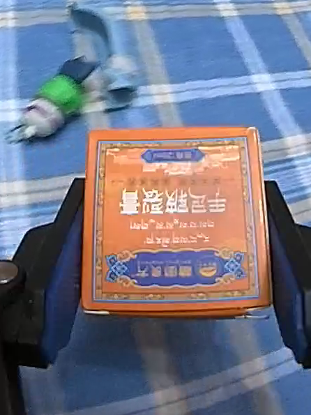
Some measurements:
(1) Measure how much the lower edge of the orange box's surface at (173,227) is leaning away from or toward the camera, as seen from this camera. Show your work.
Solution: Normal (right, down, forward): x=-0.07, y=-0.24, z=-0.97
Result: 11° toward
